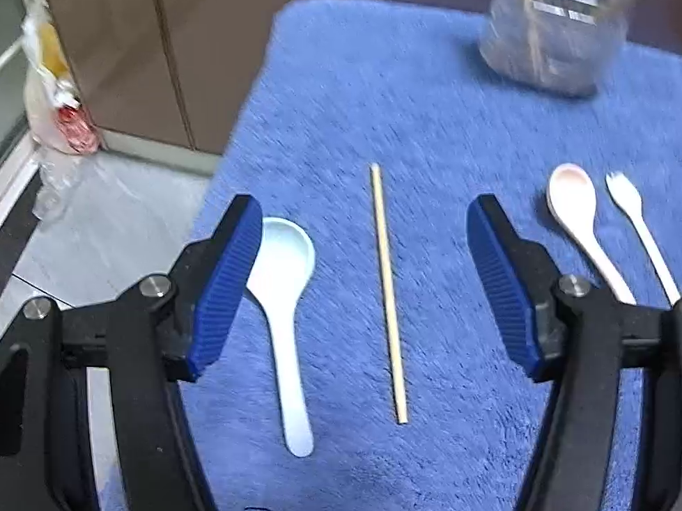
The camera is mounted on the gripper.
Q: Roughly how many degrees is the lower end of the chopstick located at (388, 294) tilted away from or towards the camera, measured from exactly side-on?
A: towards by 24 degrees
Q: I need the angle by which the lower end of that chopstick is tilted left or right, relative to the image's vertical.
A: right by 6 degrees
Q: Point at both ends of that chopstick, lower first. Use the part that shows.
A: (402, 424) and (374, 163)
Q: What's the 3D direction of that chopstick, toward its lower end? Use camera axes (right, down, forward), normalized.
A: (0.04, 0.89, -0.45)
